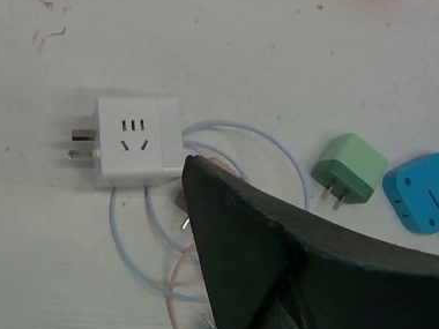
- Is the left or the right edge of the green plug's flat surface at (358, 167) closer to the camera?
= left
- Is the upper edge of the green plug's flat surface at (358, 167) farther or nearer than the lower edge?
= farther
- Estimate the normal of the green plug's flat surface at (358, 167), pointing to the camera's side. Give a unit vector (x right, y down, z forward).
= (0.45, -0.17, -0.87)
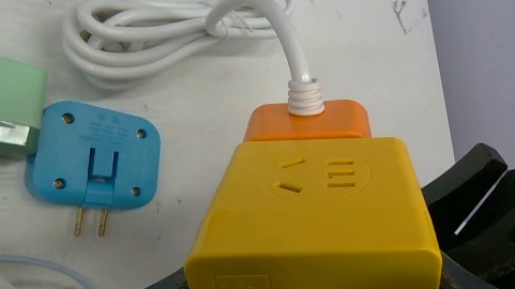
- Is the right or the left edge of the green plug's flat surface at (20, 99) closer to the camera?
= left
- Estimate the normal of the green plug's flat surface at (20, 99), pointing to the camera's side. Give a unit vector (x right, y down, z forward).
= (0.65, -0.20, -0.73)
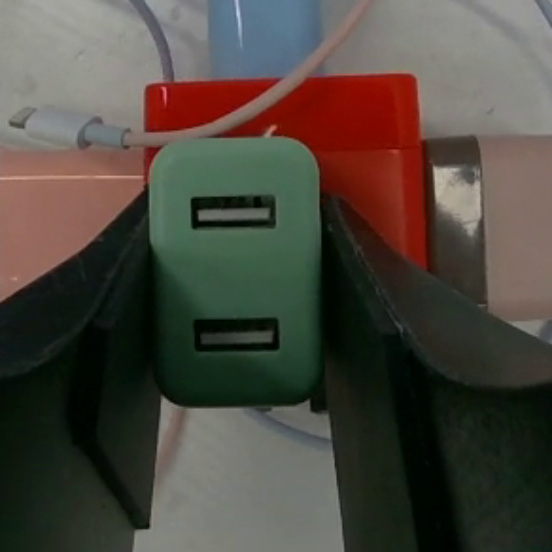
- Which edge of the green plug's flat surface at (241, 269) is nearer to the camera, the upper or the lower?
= upper
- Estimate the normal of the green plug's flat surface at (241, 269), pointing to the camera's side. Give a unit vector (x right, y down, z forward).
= (0.03, 0.16, -0.99)
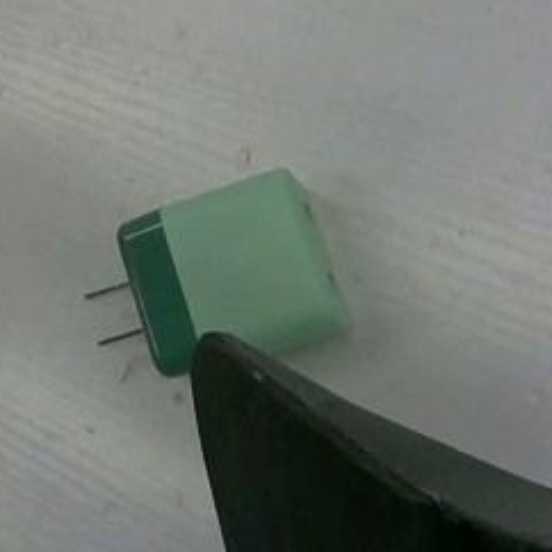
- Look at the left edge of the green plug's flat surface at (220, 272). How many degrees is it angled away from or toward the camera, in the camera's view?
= 14 degrees away
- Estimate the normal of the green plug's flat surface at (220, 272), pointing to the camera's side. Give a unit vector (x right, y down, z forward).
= (-0.19, -0.06, -0.98)
